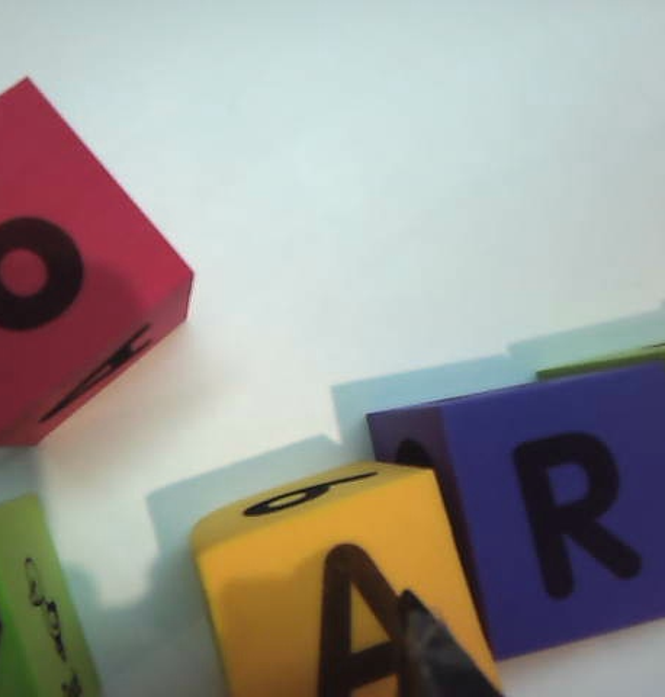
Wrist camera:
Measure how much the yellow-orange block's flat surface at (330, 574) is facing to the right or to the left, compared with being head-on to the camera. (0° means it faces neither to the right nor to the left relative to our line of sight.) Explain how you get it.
Normal (right, down, forward): x=0.24, y=-0.10, z=-0.97
Result: right by 14°

